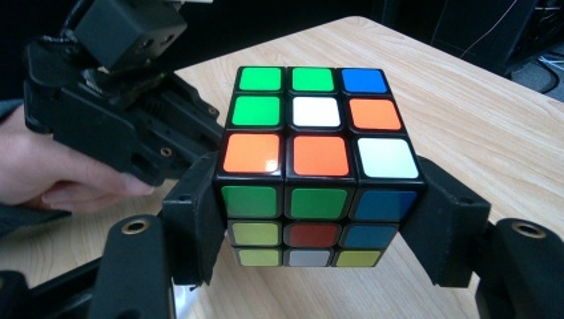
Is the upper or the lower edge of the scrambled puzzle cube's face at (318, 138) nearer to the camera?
Lower
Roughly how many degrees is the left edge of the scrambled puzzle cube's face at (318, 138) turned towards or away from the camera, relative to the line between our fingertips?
1° away
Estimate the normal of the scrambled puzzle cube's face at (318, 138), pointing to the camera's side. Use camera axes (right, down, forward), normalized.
x=0.00, y=-0.65, z=-0.76
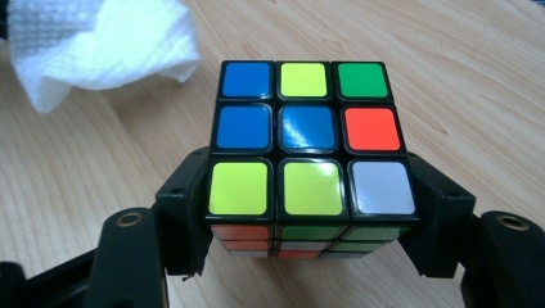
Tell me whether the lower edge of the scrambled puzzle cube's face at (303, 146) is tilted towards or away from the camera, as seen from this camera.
Towards
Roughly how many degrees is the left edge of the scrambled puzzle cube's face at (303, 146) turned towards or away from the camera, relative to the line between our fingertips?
1° away
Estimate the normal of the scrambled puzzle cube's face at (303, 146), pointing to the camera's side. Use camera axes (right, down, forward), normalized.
x=-0.01, y=-0.51, z=-0.86
